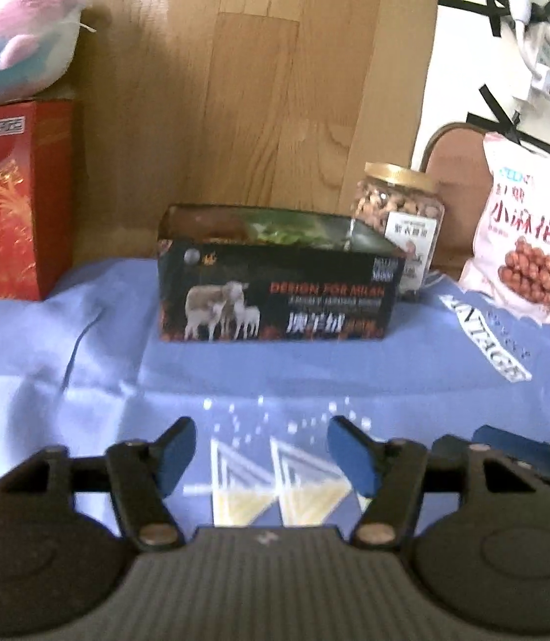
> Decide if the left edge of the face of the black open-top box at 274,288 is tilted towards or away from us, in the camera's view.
Towards us
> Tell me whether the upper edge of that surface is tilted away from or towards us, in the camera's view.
Towards us
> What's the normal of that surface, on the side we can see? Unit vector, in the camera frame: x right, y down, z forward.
x=0.22, y=0.49, z=-0.84
